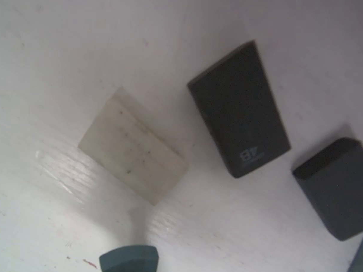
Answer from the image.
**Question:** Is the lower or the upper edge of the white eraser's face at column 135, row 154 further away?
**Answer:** Lower

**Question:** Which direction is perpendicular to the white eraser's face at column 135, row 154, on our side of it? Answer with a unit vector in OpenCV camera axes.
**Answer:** (0.22, 0.24, -0.94)

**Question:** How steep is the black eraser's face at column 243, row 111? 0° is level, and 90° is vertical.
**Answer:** 3 deg

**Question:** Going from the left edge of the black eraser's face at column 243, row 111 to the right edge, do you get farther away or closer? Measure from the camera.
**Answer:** Farther away

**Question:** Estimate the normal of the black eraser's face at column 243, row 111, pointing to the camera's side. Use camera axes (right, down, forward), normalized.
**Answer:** (0.19, 0.18, -0.97)

